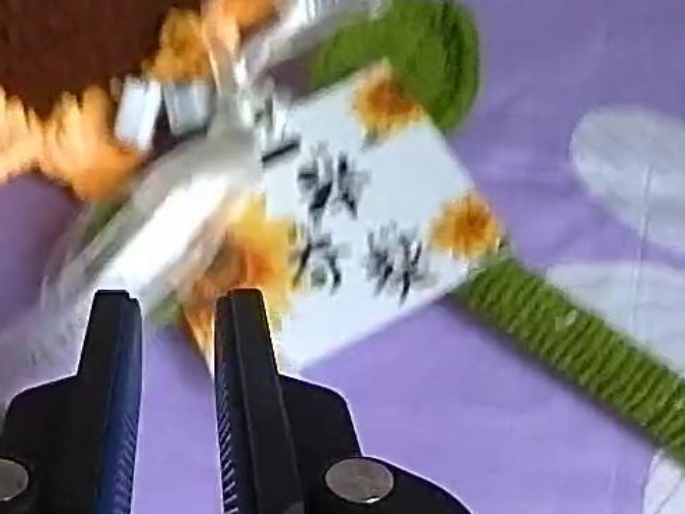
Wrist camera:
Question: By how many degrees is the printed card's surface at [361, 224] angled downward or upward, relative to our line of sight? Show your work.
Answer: Normal (right, down, forward): x=-0.05, y=-0.39, z=-0.92
Result: up by 25 deg

